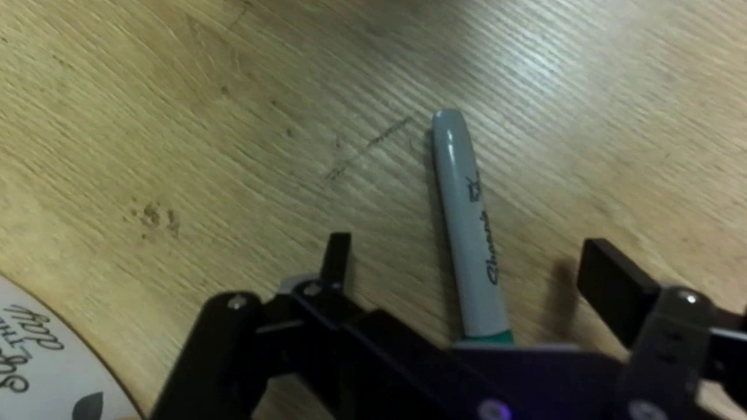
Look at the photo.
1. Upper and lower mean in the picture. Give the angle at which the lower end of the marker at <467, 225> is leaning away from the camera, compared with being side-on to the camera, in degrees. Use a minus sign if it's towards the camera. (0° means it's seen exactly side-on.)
-4
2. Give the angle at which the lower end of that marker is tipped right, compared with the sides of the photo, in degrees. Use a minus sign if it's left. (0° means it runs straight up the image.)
11
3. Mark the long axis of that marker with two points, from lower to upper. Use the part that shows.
<490, 345> and <444, 109>
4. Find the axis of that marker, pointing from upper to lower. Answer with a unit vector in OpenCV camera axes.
(0.16, 0.98, -0.14)
